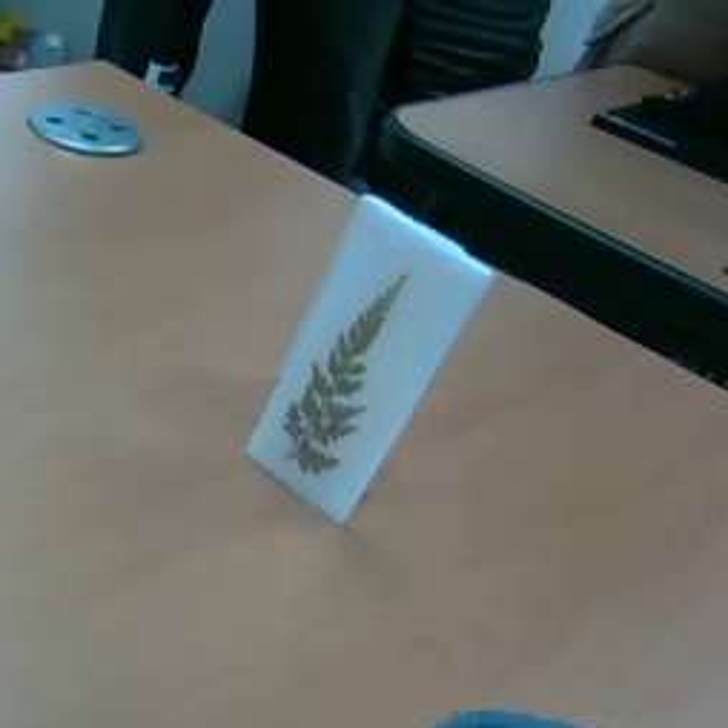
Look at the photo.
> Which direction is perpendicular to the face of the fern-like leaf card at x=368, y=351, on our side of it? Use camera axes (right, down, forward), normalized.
[-0.47, 0.15, -0.87]
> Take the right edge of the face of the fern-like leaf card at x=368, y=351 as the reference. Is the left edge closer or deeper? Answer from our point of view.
Deeper.
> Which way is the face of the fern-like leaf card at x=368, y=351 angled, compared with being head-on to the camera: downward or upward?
Downward.
